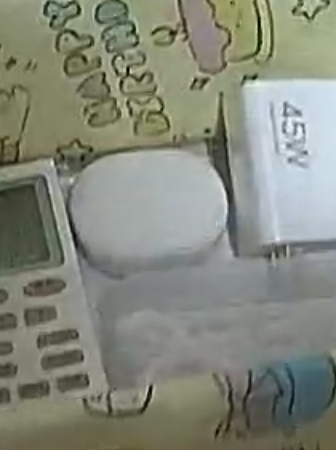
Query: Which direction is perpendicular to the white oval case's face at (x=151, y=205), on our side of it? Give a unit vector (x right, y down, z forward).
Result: x=0.03, y=-0.52, z=-0.85
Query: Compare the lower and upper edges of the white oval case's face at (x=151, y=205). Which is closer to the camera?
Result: lower
